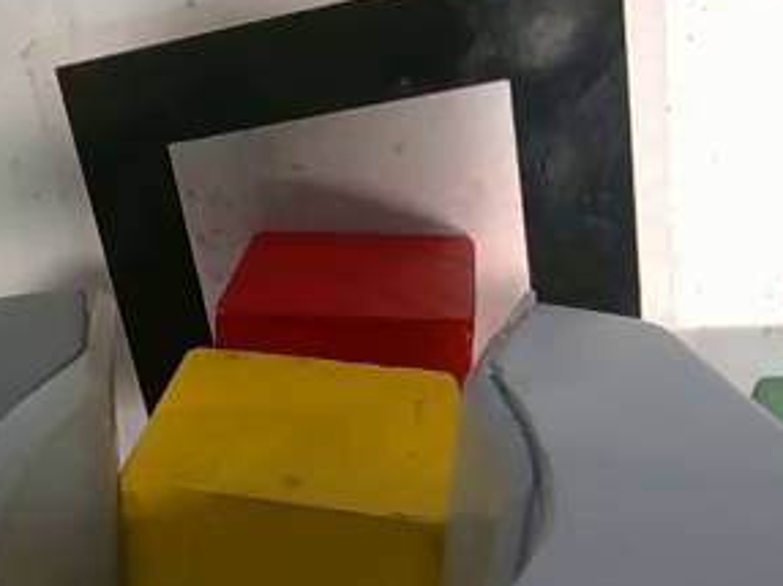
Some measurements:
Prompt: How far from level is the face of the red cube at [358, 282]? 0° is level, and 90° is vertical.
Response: 89 degrees

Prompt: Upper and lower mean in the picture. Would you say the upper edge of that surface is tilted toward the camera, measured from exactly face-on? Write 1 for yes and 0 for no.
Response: 0

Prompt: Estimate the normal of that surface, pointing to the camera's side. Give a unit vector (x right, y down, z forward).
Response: x=0.05, y=-0.92, z=-0.39

